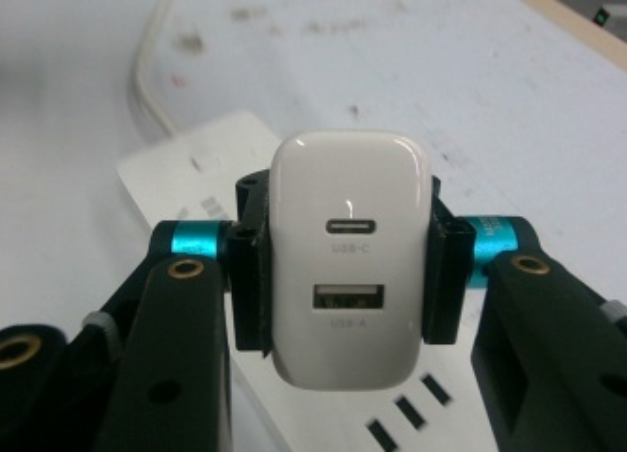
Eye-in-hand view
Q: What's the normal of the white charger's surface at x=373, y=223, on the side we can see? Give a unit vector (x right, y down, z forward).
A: (0.06, 0.12, -0.99)
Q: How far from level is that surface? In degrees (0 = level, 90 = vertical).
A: 44 deg
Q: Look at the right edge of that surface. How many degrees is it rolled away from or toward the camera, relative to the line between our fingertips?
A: 2 deg away
